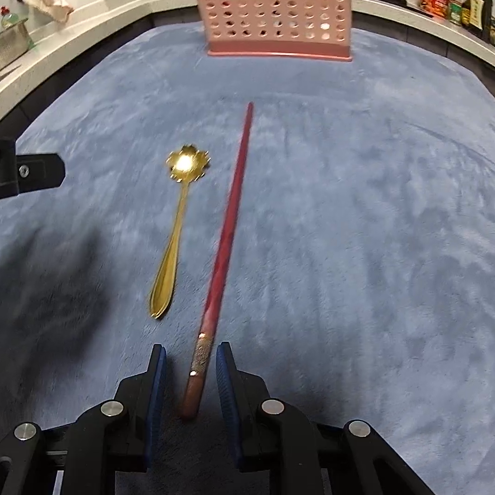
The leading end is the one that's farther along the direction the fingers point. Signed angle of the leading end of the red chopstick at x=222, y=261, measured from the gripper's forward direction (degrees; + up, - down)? 52
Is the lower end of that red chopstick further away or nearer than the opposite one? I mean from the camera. Nearer
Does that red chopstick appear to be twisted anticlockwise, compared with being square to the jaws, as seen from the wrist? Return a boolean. False
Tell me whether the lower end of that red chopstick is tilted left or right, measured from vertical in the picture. Left
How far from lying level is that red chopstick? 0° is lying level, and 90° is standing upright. 1 degree
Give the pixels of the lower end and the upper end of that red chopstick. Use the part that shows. x=186, y=420 and x=251, y=102
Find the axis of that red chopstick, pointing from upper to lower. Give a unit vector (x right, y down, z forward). [-0.13, 0.84, -0.53]
